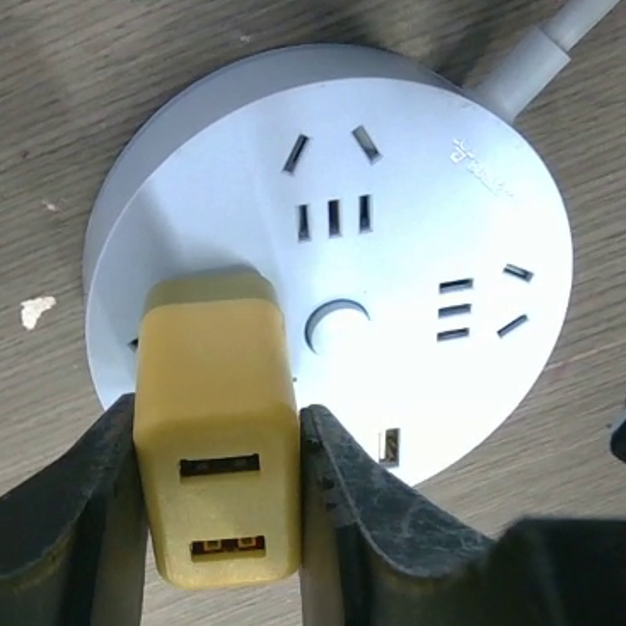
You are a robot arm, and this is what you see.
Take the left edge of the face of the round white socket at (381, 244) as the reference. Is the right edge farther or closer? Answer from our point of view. farther
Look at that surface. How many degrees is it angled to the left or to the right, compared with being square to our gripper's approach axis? 8 deg right
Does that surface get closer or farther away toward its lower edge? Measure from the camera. farther away
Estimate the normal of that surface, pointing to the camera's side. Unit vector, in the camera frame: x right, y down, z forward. (0.22, 0.47, -0.85)
